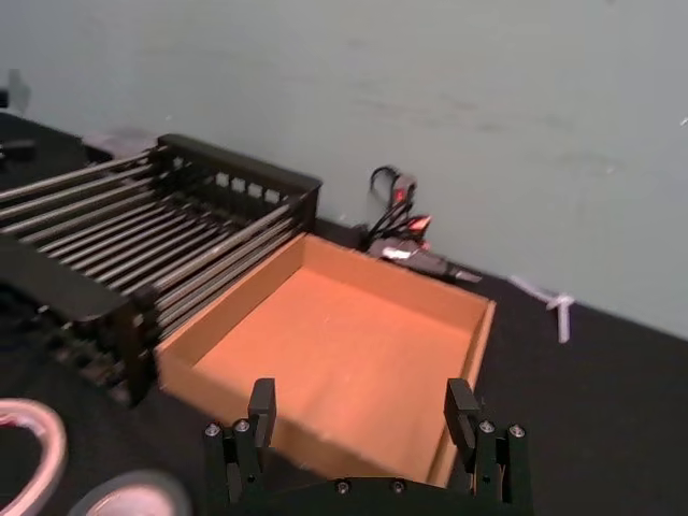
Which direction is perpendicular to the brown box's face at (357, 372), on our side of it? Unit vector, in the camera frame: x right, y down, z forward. (0.13, -0.84, -0.53)
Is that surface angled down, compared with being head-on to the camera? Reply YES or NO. NO
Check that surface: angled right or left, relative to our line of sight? Right
